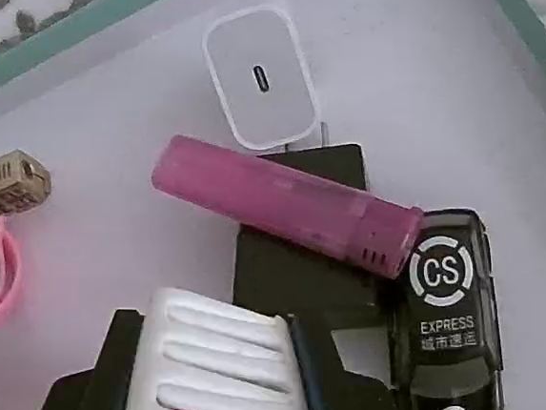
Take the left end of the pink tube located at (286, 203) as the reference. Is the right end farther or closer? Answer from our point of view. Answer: Closer
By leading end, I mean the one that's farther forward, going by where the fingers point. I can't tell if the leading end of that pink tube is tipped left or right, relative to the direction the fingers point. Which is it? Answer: Left
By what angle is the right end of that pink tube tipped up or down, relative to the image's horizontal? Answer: Down by 20°
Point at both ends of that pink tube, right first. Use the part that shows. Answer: (414, 250) and (158, 155)
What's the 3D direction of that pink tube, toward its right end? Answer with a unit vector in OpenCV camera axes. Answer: (0.85, 0.32, -0.42)
